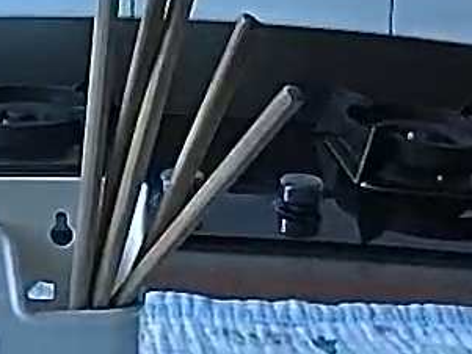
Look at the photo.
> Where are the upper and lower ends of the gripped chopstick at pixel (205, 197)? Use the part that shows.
(297, 90) and (111, 305)
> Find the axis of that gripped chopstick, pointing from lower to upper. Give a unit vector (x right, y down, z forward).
(0.56, -0.64, -0.53)
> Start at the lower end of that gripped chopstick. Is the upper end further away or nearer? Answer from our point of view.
Nearer.
